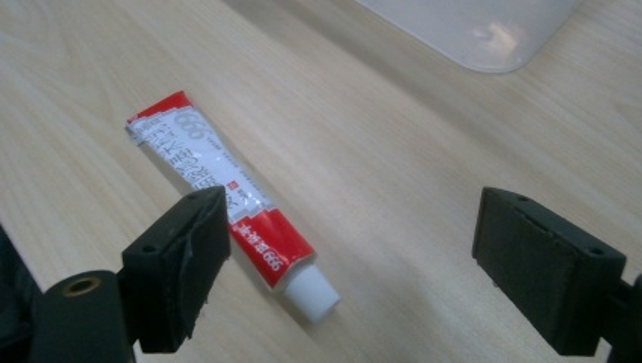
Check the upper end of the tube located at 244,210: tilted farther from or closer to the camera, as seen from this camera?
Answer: Farther from the camera
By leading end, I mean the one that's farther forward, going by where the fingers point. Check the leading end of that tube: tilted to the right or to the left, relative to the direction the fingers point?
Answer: To the left
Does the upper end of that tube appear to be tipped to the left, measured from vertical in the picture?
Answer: Yes
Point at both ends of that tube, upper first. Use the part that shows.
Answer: 155,102 and 329,311
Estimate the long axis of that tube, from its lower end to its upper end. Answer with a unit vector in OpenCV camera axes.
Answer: x=-0.65, y=-0.65, z=0.39
